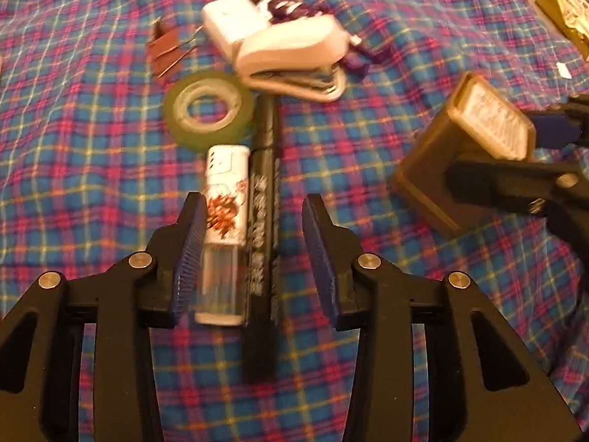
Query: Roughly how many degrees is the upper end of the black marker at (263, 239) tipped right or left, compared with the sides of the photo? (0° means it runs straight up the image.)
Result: Right by 1°
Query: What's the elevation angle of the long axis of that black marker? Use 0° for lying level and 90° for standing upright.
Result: 1°
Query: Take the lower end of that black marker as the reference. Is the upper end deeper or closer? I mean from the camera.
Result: Deeper
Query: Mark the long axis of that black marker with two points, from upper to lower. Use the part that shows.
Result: (265, 93) and (259, 382)
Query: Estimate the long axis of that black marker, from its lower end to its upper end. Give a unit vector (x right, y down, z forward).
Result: [-0.02, -0.97, 0.26]
